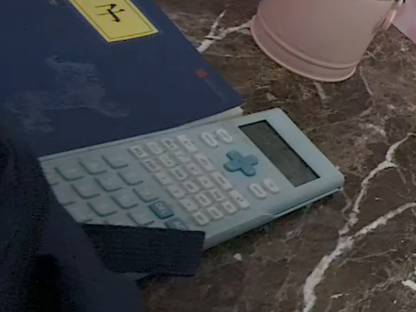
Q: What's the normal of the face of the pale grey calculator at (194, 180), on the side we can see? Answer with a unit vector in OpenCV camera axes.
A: [0.26, -0.68, -0.68]
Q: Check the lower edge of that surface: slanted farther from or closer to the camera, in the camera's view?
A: closer
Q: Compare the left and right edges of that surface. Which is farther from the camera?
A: right
